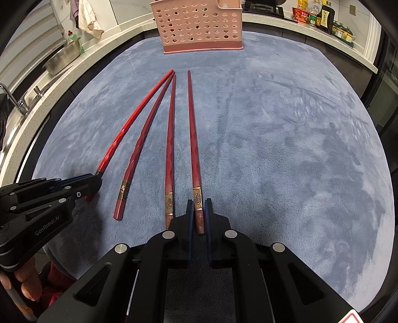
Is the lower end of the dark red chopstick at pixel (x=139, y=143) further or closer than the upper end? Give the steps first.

Ends: lower (x=116, y=220); upper (x=174, y=71)
Axis, upper to lower (right, down, forward): (-0.14, 0.87, -0.46)
Result: closer

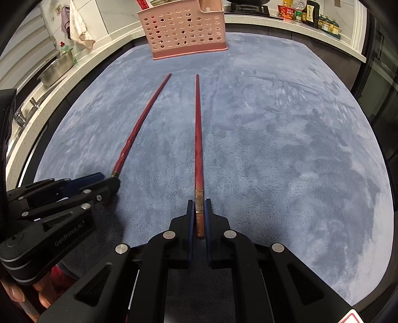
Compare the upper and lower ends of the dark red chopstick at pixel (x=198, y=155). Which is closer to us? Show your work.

Ends: upper (x=197, y=74); lower (x=200, y=237)
Axis, lower to upper (right, down, forward): (-0.01, -0.85, 0.52)
Result: lower

